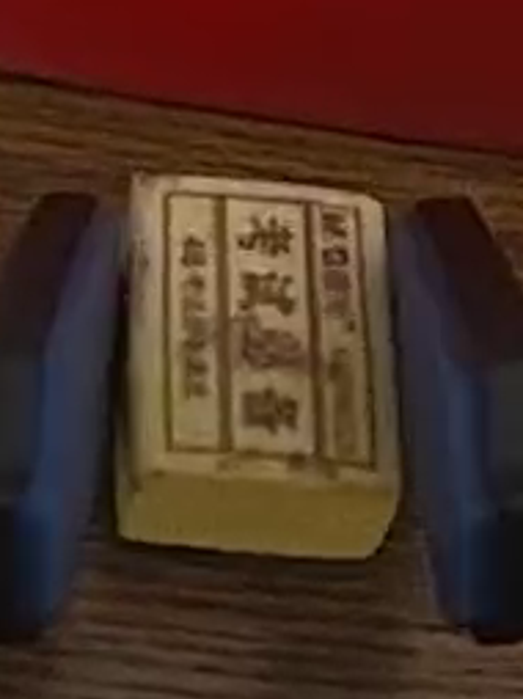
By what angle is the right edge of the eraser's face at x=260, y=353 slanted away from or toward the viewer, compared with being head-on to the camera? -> away by 8°
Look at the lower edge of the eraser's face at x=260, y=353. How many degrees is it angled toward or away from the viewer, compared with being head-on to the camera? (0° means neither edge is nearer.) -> toward by 33°
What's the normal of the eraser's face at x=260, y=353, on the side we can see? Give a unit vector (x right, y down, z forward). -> x=0.12, y=-0.55, z=-0.83
